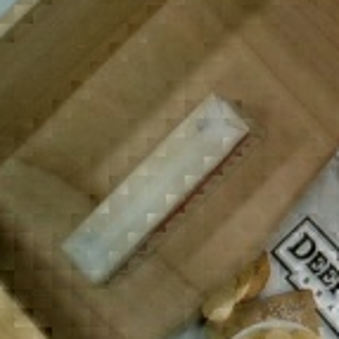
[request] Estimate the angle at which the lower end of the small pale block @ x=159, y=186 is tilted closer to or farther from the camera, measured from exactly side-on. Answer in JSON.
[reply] {"direction": "farther", "degrees": 15}
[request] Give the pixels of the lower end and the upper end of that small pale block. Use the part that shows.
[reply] x=76, y=269 and x=234, y=110
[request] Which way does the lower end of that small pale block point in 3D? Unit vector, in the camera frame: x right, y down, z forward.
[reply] [-0.66, 0.71, 0.23]
